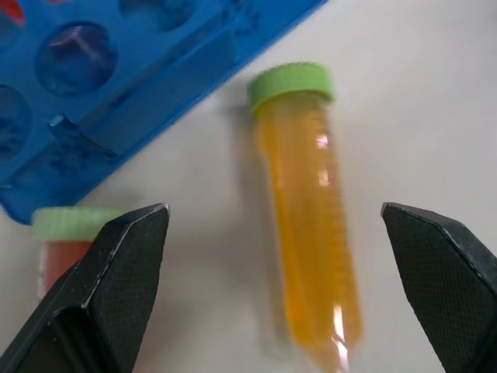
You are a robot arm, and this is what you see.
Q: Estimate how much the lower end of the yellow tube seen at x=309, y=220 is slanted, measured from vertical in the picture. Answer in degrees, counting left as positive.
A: -9
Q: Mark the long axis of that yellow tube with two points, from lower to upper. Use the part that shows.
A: x=332, y=371 and x=288, y=85
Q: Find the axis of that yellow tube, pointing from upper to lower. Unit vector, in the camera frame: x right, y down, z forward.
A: [0.12, 0.97, -0.19]
